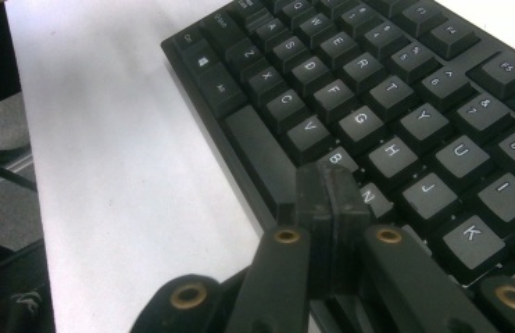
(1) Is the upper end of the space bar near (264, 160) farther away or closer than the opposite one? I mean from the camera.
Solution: farther away
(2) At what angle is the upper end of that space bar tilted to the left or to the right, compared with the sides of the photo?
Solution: left by 29 deg
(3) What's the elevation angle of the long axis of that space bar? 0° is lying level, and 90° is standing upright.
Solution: 0 deg
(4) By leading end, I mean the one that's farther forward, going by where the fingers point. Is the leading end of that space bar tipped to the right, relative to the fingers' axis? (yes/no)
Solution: no
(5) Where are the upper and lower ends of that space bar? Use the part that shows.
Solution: (236, 111) and (290, 208)
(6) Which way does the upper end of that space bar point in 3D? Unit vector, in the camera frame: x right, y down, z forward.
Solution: x=-0.40, y=-0.75, z=0.52
